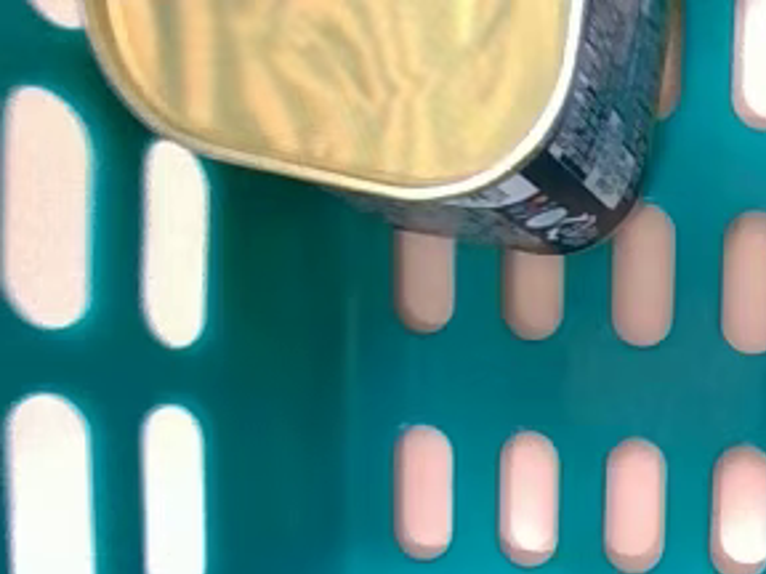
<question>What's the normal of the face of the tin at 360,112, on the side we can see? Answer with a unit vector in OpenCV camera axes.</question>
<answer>[-0.40, -0.14, -0.90]</answer>
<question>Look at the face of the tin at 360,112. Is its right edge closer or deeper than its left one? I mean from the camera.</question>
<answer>Closer.</answer>
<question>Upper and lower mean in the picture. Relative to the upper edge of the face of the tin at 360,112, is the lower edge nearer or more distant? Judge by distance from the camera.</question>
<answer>Nearer.</answer>
